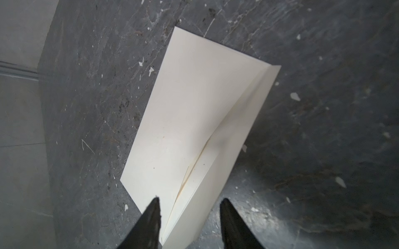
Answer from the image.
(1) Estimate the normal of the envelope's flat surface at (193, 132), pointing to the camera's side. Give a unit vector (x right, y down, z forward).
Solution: [-0.50, 0.01, -0.87]
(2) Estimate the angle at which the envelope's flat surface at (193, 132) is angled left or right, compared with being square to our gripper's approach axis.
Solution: Left by 37°.
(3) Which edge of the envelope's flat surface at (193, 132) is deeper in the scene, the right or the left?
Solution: The left edge.
